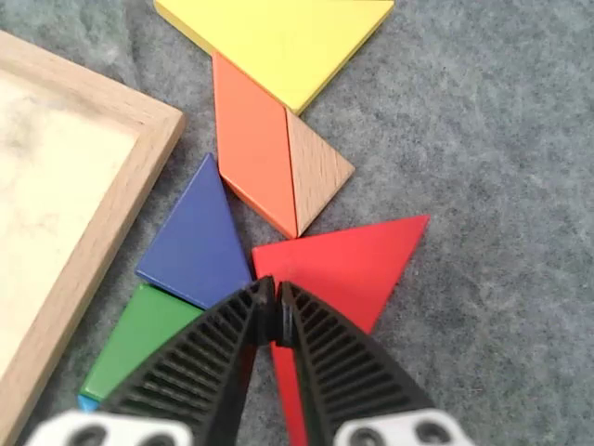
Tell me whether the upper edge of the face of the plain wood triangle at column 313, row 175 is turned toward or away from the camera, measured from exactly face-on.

away

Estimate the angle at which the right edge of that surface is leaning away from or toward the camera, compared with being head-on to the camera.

15 degrees away

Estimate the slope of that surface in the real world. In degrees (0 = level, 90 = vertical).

2 degrees

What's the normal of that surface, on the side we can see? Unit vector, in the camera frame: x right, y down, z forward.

x=0.21, y=-0.22, z=-0.95

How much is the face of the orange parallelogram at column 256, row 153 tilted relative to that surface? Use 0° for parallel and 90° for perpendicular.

1 degree

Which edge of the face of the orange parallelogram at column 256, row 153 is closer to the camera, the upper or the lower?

lower

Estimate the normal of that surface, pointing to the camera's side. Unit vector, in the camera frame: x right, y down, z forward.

x=0.19, y=-0.21, z=-0.96

